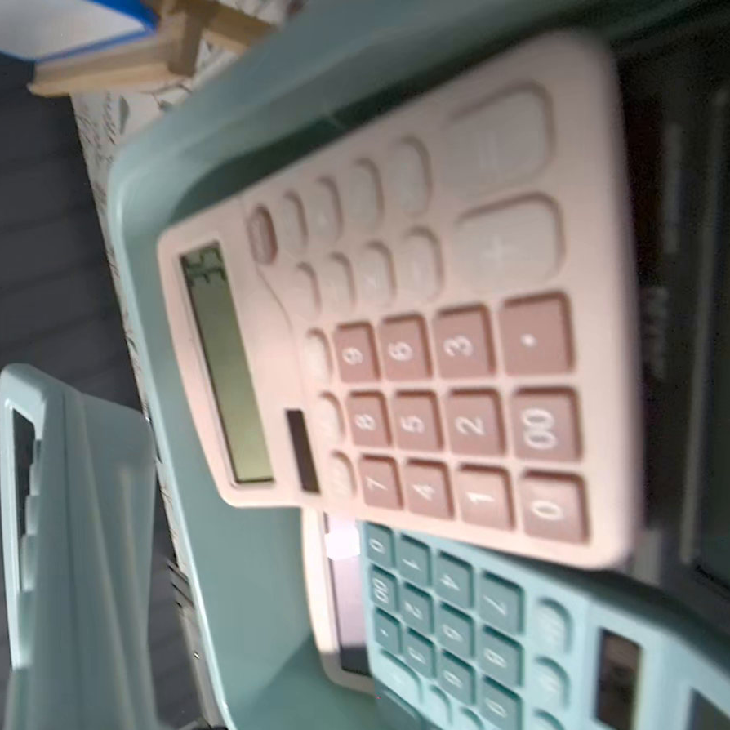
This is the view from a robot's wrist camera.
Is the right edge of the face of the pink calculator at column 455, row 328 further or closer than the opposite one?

Closer.

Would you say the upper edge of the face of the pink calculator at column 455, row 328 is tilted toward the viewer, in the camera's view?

Yep.

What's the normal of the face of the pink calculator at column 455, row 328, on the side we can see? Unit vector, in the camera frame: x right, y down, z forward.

(-0.60, 0.28, -0.75)

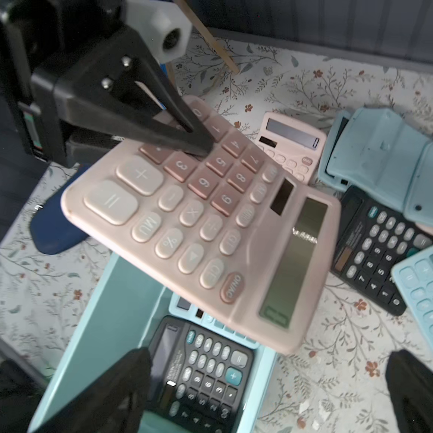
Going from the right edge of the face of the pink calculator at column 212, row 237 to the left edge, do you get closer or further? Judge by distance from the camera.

Closer.

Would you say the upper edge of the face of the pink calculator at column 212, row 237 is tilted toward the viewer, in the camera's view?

Nope.

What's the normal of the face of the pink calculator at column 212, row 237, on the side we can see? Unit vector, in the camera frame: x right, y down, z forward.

(0.26, -0.38, -0.89)

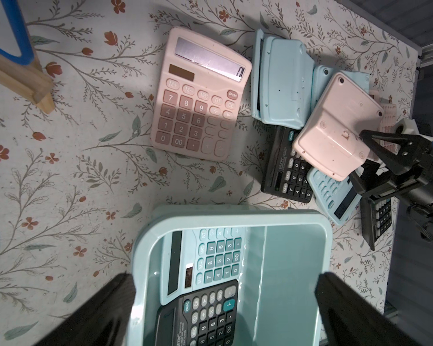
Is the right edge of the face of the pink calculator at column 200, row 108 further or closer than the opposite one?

Further.

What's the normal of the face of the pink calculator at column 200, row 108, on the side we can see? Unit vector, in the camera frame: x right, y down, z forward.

(0.35, 0.24, -0.91)

